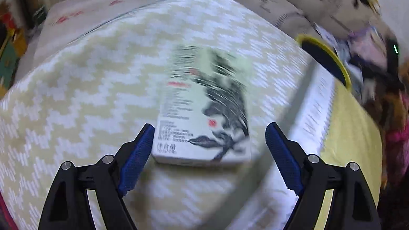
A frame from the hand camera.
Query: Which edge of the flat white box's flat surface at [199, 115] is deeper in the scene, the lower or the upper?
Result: the upper edge
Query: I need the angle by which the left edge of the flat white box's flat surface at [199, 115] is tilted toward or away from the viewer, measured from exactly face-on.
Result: 10° toward the viewer
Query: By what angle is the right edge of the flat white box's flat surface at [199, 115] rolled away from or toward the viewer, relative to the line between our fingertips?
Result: 11° away from the viewer
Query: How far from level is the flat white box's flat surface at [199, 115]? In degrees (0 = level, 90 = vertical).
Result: 3°
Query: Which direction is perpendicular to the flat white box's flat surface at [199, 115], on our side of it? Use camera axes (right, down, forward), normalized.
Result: [0.18, -0.46, -0.87]
